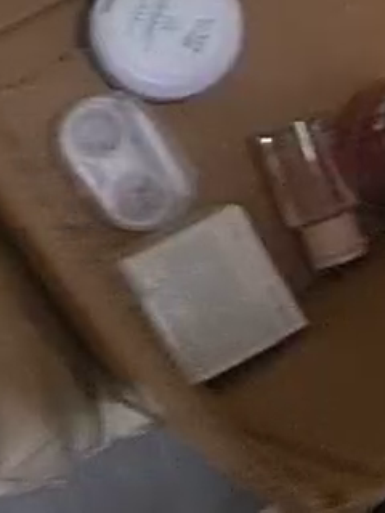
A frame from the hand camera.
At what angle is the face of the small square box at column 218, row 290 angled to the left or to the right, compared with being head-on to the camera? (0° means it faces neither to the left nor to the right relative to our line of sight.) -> To the right by 17 degrees
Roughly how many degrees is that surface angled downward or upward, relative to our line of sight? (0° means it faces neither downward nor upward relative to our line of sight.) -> Downward by 4 degrees
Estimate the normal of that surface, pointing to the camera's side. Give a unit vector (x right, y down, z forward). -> x=0.27, y=0.03, z=-0.96
